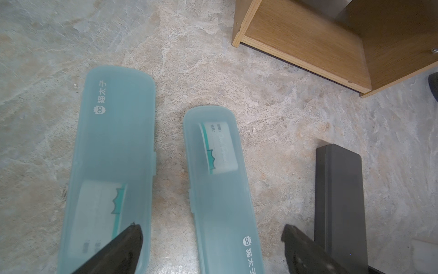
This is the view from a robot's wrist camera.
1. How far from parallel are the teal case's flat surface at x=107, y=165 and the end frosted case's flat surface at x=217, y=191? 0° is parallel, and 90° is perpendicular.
2 deg.
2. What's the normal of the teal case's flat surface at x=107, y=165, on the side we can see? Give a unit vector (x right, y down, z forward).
(0.34, -0.25, -0.91)
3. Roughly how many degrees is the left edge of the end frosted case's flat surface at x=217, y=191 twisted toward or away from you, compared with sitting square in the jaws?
19 deg toward.
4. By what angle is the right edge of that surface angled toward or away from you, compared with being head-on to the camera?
20 deg away.
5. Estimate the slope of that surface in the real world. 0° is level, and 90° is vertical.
3 deg.
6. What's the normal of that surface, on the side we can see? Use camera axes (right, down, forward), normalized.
(0.36, -0.27, -0.89)
